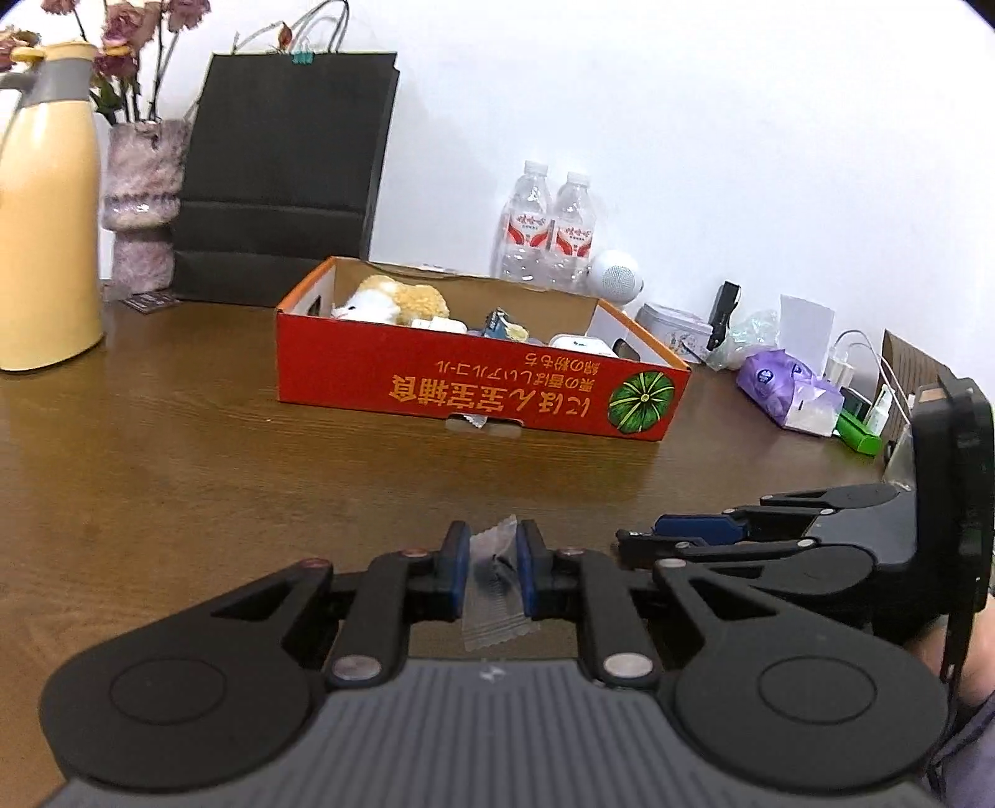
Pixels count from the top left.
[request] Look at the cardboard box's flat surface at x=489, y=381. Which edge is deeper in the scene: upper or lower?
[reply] Lower
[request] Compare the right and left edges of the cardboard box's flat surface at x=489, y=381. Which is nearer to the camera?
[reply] Left
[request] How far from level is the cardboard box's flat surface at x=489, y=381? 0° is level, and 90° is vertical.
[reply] 87°
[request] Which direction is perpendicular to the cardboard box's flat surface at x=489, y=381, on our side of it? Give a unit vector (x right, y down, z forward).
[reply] [0.14, 0.51, -0.85]
